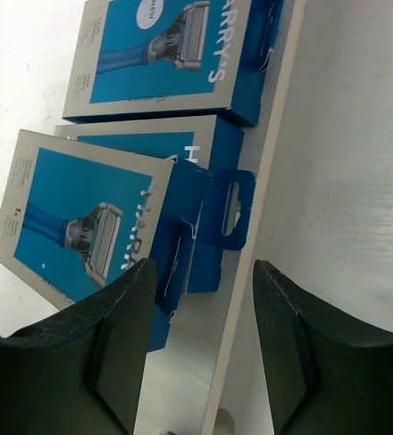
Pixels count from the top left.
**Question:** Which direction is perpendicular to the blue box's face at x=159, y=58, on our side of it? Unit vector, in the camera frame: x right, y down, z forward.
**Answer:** x=-0.61, y=-0.12, z=-0.79

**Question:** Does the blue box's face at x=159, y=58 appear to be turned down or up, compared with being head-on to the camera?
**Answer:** up

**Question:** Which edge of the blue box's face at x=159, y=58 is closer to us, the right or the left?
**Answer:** the right edge

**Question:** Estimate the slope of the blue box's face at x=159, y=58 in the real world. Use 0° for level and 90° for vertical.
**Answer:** 1 degree

